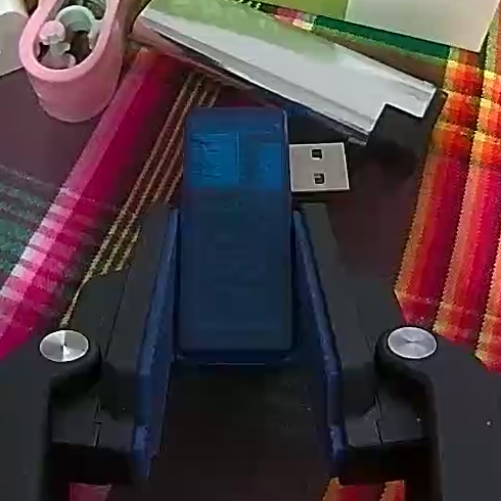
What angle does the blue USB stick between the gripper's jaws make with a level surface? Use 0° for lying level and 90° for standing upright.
2 degrees.
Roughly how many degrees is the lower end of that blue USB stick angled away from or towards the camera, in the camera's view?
Towards by 22 degrees.
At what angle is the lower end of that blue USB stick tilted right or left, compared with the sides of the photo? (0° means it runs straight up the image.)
Left by 1 degree.
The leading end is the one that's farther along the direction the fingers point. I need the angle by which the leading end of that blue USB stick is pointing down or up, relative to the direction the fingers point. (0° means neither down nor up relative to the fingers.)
Up by 39 degrees.
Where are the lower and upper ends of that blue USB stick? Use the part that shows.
column 233, row 365 and column 236, row 108
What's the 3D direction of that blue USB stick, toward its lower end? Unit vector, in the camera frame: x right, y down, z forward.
x=0.00, y=0.94, z=-0.34
